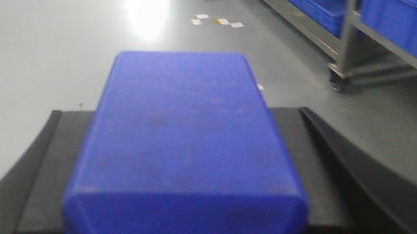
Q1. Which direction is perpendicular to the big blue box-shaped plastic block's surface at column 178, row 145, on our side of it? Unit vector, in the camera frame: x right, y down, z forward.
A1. [0.03, -0.78, -0.63]

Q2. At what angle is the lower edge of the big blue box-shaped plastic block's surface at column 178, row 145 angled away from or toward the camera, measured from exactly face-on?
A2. 47° toward

